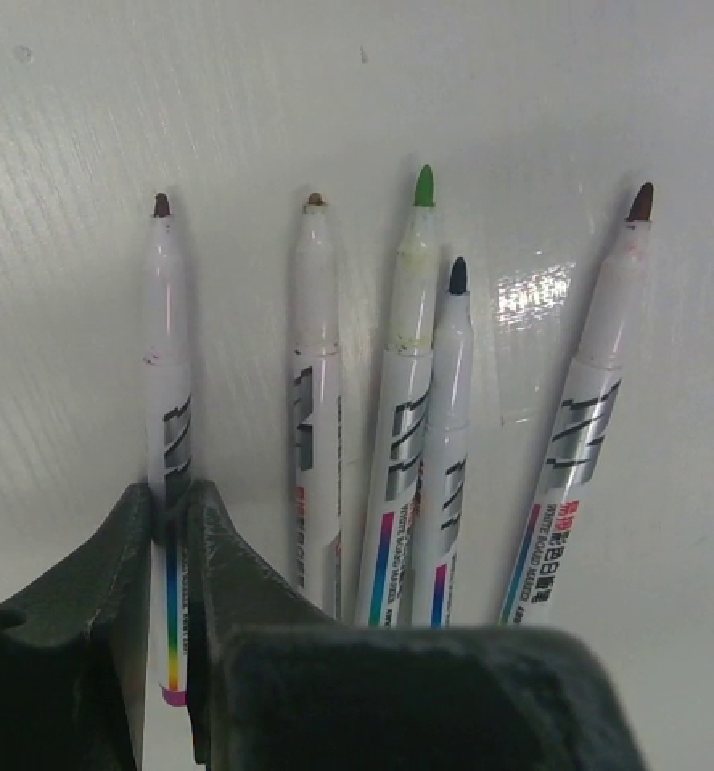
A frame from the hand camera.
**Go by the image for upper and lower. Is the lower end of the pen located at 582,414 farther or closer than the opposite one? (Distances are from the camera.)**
Farther.

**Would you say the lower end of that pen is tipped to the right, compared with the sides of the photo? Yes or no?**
No.

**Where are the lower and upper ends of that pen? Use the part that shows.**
518,629 and 648,183

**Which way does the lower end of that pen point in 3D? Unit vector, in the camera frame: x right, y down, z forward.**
(-0.12, 0.93, 0.35)

